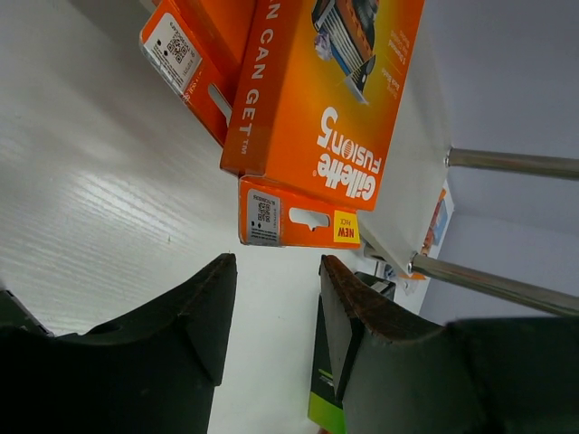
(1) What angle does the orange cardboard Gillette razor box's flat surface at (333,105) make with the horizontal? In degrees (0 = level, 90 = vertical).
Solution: 1°
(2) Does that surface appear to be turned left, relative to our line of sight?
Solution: nope
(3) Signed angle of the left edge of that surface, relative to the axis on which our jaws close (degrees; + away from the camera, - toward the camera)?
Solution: -51
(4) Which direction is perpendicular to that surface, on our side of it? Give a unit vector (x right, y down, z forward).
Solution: [0.77, 0.21, -0.60]
